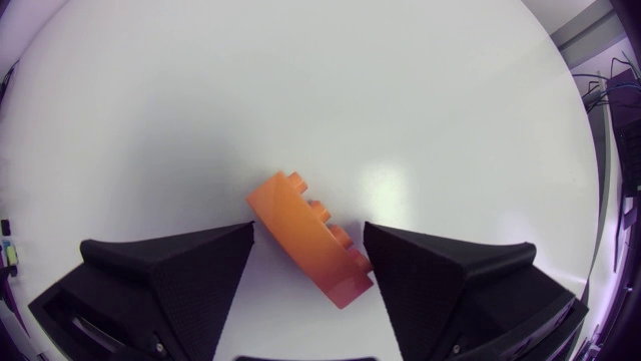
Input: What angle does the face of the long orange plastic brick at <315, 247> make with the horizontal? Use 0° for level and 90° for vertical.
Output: 3 deg
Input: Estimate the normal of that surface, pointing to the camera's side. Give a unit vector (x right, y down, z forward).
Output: [0.08, 0.00, -1.00]
